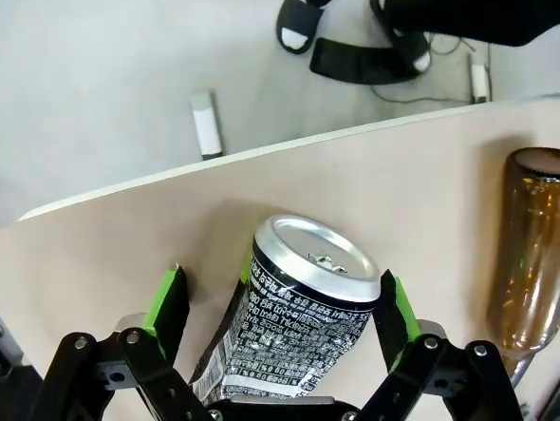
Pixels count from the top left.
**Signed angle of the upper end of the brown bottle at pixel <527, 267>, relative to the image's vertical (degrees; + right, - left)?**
6

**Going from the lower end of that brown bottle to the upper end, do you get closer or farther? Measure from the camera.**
Closer.

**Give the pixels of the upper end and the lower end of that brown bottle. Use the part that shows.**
<530, 148> and <504, 384>

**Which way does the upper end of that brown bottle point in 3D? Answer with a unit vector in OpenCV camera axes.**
[-0.24, -0.92, -0.31]

